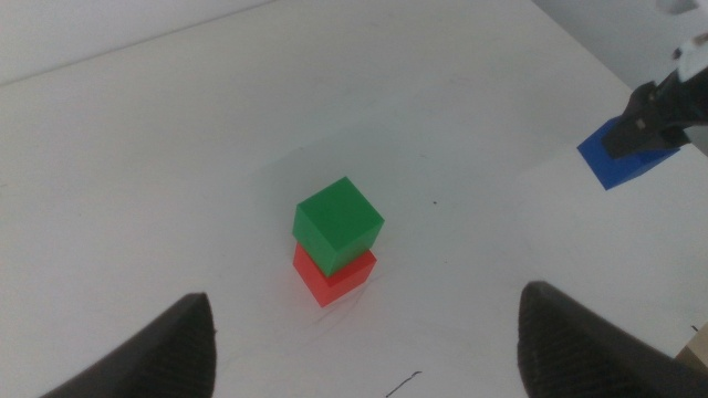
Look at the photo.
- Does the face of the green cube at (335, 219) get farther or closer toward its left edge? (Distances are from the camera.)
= Closer.
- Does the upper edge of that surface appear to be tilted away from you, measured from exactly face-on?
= Yep.
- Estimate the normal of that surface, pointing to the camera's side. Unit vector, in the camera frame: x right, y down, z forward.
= [0.17, -0.41, -0.90]
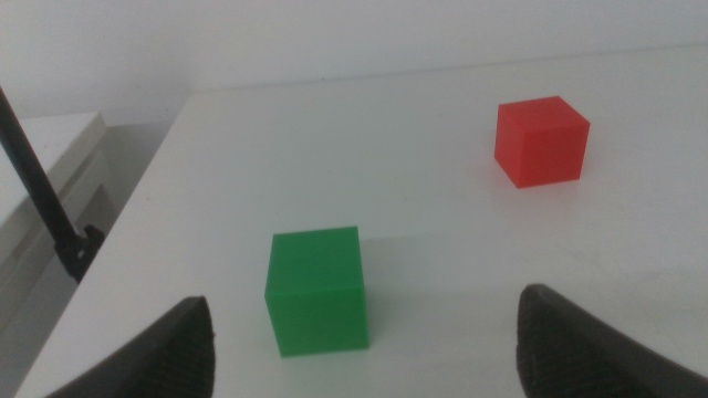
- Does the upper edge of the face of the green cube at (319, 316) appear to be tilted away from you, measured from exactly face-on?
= Nope.
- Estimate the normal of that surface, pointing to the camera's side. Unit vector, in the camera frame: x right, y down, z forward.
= [0.05, 0.59, -0.81]
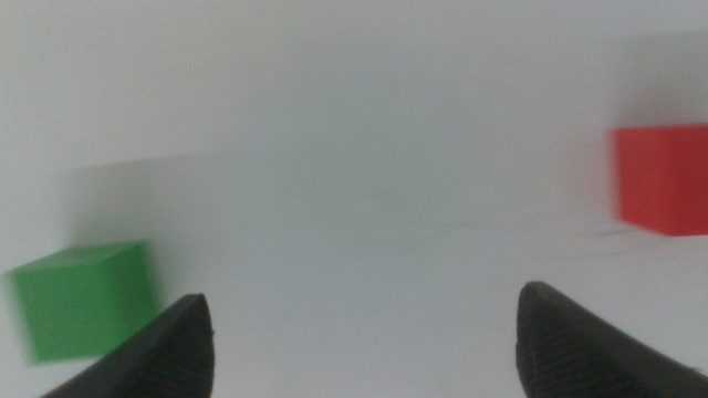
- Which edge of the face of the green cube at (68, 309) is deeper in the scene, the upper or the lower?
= Lower.
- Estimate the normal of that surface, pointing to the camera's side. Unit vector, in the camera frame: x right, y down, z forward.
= [-0.04, 0.11, -0.99]
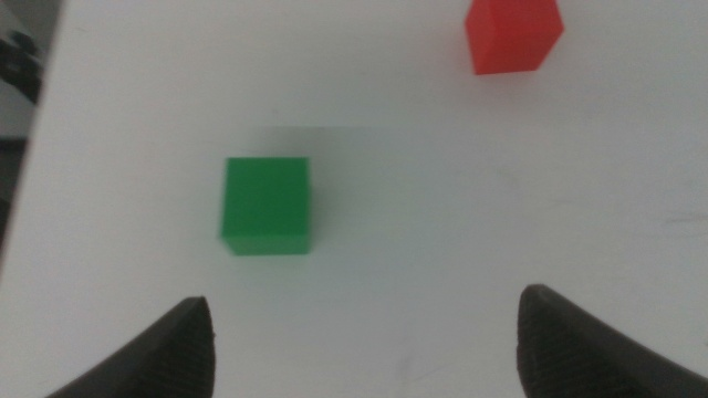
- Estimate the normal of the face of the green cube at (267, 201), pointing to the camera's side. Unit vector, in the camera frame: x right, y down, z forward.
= [0.05, -0.30, -0.95]
